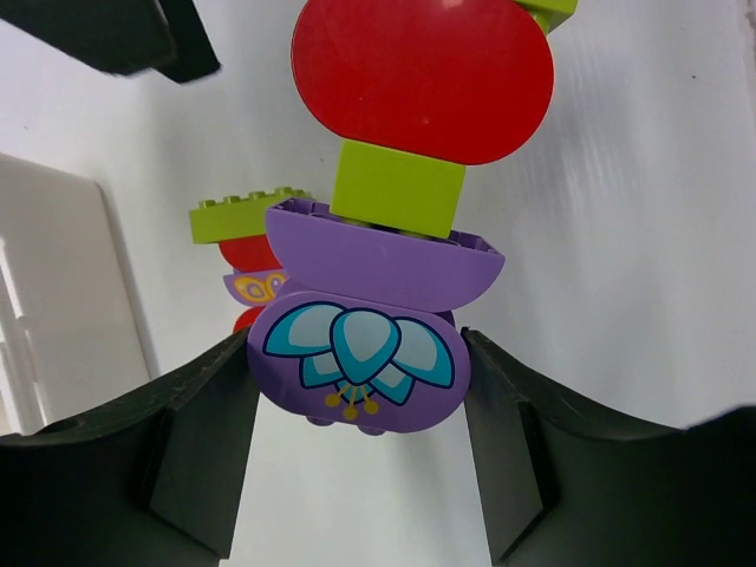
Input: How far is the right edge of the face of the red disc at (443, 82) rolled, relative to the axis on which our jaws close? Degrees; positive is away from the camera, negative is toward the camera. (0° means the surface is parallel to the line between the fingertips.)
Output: 1
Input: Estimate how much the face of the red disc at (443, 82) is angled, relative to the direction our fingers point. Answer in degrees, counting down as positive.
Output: -32
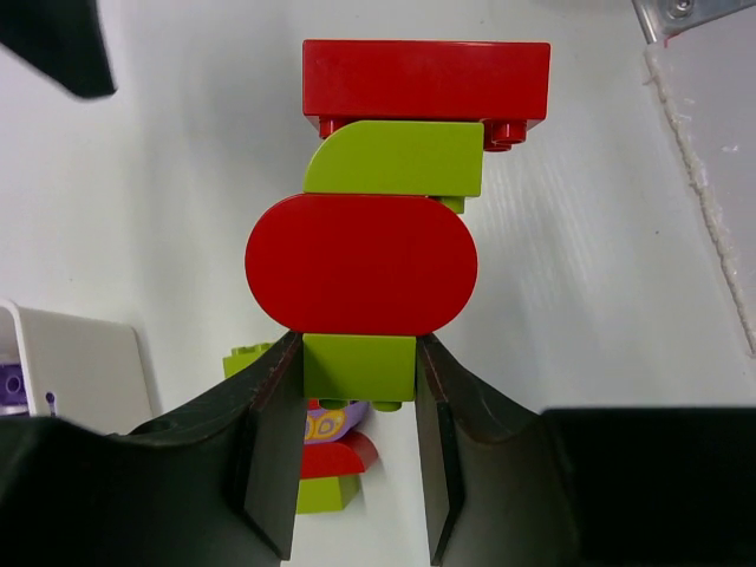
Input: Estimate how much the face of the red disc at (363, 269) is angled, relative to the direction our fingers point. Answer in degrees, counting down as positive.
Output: -40
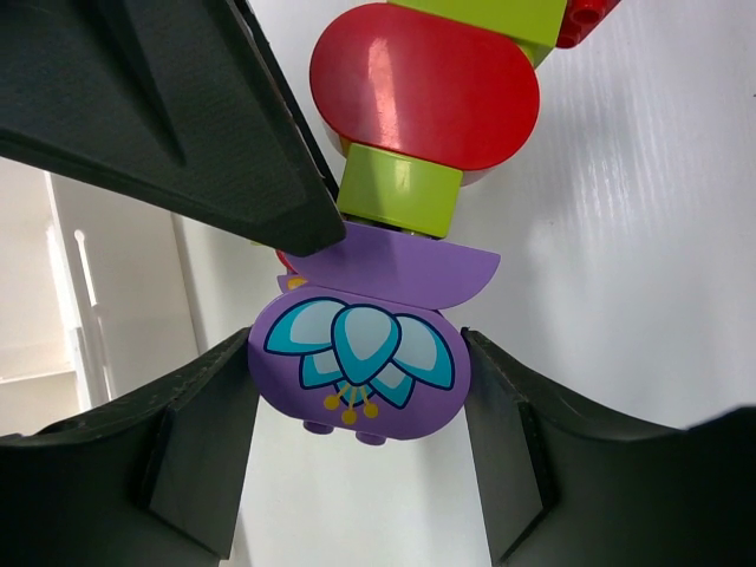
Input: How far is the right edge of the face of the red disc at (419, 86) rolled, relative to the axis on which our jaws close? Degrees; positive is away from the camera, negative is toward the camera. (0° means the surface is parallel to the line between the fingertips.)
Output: 1
